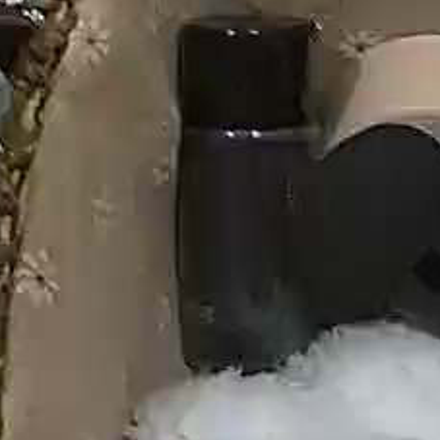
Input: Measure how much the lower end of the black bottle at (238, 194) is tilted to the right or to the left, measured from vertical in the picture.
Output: To the left by 4 degrees
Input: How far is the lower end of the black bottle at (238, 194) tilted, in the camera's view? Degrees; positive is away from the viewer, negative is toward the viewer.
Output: -3
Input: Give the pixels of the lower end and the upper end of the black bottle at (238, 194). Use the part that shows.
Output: (226, 372) and (249, 16)
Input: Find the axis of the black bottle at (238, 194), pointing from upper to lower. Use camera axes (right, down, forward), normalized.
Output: (-0.06, 1.00, -0.04)
